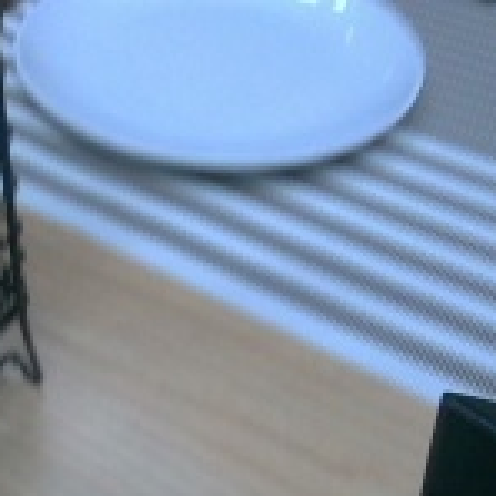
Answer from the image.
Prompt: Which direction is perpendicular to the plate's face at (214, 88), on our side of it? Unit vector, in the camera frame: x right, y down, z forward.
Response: x=0.16, y=-0.74, z=-0.65

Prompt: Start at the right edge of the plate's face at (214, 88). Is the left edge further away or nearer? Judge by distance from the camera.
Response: Nearer.

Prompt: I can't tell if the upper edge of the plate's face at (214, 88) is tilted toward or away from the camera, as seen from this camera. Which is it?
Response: Away.

